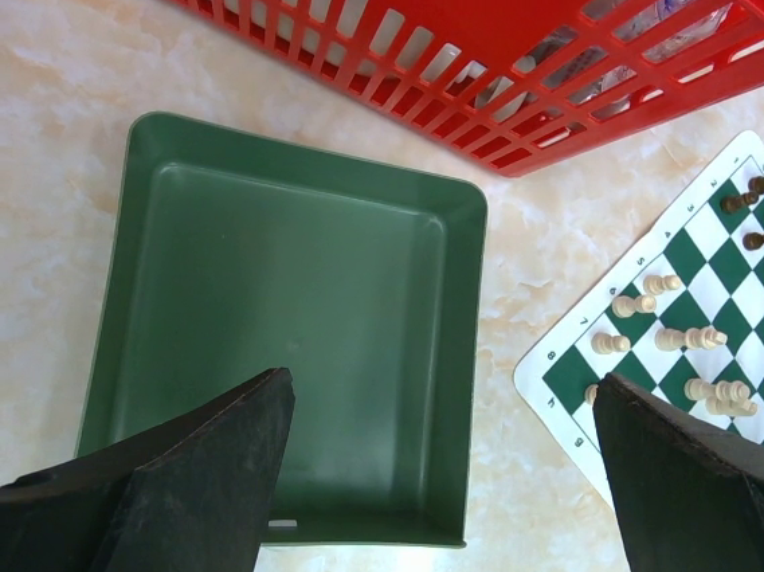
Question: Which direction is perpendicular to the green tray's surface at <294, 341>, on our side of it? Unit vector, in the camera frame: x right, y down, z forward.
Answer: x=0.26, y=-0.15, z=-0.96

